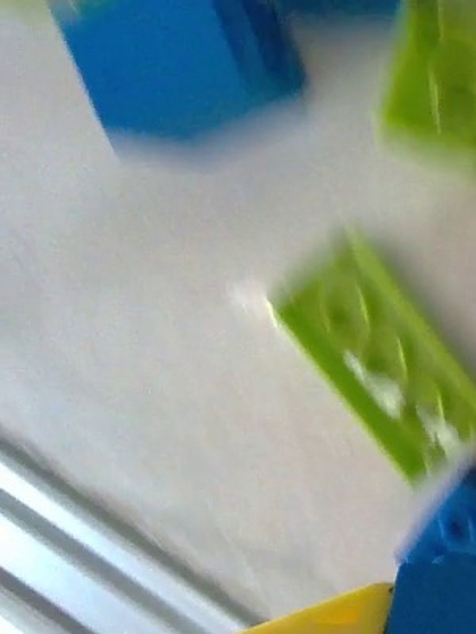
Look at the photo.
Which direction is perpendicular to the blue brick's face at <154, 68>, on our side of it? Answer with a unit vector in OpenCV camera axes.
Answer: x=-0.52, y=0.15, z=-0.84
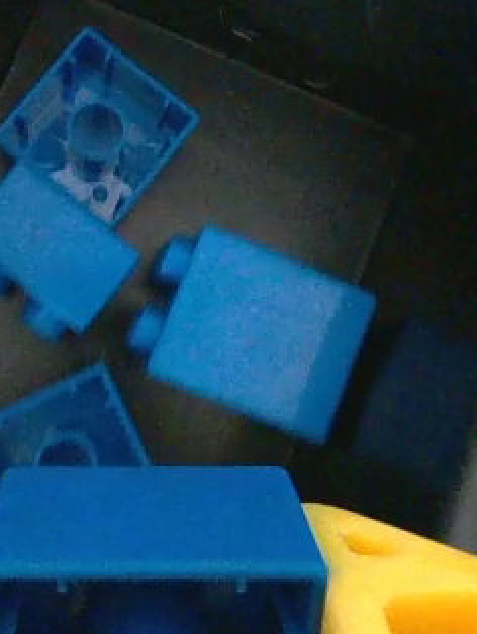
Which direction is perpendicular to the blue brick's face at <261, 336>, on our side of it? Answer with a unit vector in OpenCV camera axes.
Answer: x=0.18, y=-0.02, z=-0.98
